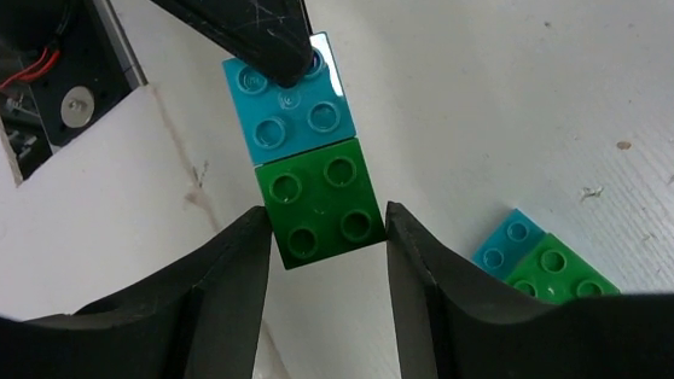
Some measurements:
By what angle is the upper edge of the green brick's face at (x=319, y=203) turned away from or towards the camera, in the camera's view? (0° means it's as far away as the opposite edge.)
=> towards the camera by 7 degrees
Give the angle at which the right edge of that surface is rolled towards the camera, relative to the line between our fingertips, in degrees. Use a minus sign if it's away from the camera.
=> -3
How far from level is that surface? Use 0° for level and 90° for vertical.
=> 24 degrees
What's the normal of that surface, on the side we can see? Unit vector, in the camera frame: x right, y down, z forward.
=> x=0.03, y=0.09, z=-1.00
